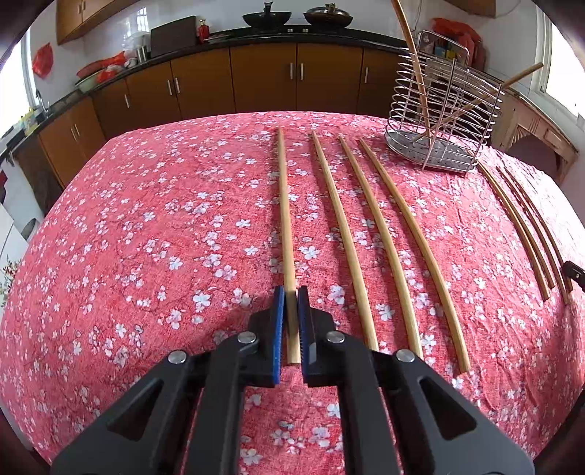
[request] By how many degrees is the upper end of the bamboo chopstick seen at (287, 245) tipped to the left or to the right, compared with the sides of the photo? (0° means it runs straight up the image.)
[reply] left by 4°
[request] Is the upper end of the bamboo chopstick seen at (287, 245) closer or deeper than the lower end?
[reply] deeper
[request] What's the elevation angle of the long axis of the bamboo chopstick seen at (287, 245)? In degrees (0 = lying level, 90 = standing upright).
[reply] 1°
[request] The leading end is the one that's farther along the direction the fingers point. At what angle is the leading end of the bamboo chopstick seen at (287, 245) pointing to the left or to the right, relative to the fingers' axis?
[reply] left by 4°
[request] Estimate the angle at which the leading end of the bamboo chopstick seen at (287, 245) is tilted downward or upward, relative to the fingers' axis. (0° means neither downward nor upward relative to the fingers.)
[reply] up by 35°
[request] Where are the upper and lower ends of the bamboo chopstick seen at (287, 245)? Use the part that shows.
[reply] (279, 127) and (295, 363)
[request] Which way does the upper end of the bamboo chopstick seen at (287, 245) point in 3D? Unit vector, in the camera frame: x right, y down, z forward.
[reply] [-0.07, -0.77, 0.64]
